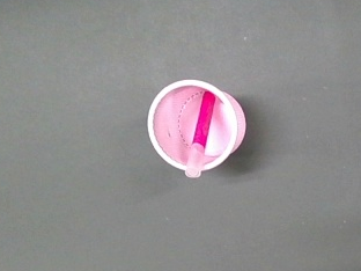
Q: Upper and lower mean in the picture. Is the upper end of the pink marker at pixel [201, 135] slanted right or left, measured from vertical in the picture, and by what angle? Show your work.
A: Ends: upper [210, 91]; lower [191, 177]
Result: 13 degrees right
